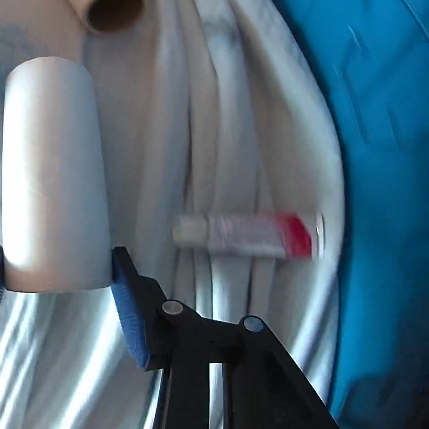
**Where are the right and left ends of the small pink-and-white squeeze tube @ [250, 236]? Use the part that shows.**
[325, 238] and [173, 231]

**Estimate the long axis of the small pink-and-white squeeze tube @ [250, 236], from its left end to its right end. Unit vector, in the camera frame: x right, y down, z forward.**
x=0.94, y=0.08, z=0.33

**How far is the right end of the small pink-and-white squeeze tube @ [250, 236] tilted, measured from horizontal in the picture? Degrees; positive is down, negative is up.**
2

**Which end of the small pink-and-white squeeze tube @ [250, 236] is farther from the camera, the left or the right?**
Right

